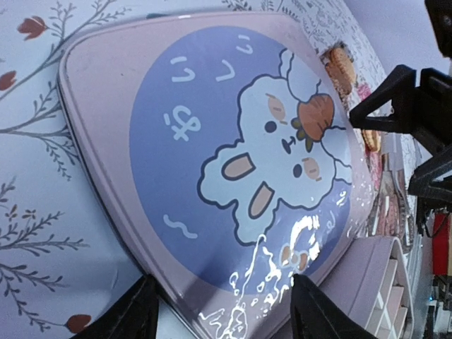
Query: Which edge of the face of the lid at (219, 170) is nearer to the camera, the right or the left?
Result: The left edge.
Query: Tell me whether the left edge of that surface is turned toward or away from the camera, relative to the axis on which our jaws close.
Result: Toward the camera.
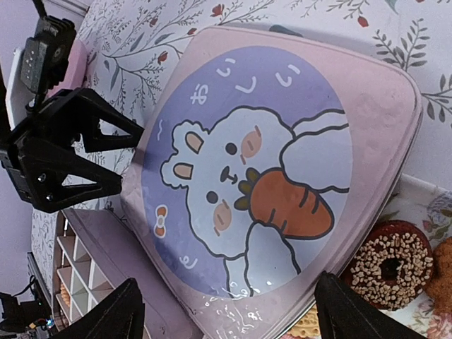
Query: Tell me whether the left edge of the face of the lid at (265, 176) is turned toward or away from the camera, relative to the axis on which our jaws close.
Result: Away from the camera.
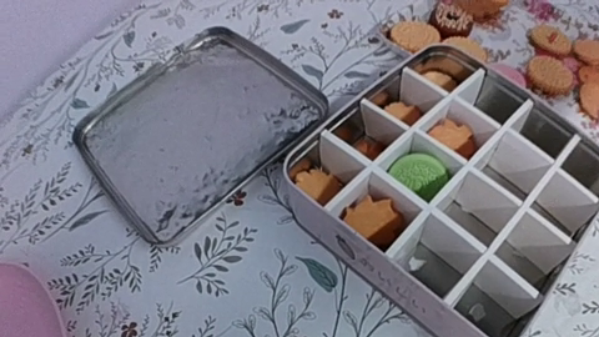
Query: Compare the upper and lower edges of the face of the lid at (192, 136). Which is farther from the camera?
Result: The upper edge.
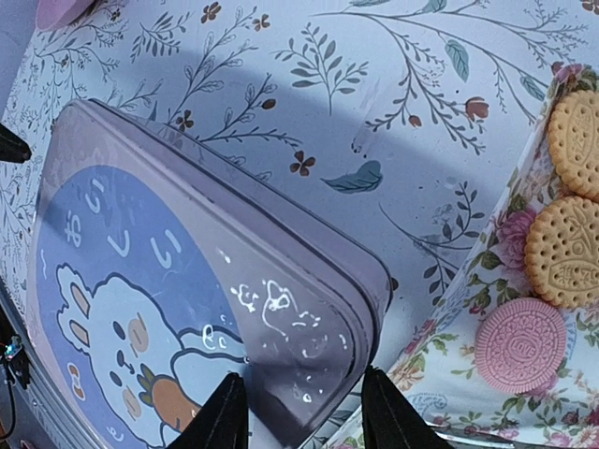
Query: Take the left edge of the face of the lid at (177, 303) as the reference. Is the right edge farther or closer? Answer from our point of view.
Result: Closer.
